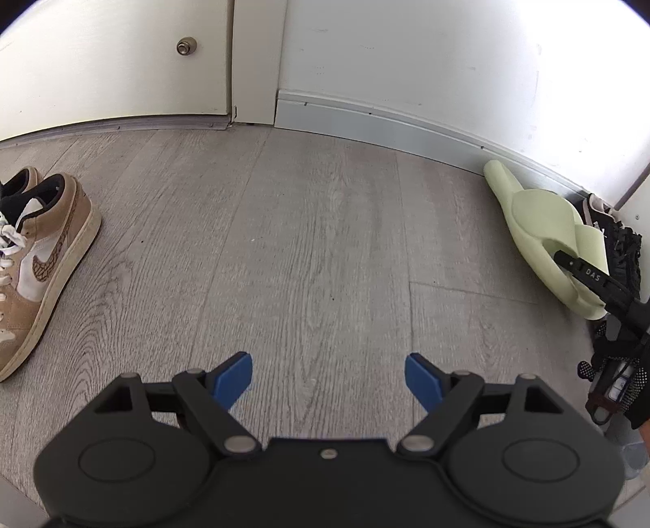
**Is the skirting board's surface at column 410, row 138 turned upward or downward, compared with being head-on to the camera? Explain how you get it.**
Normal (right, down, forward): x=-0.07, y=0.79, z=-0.61
Result: down

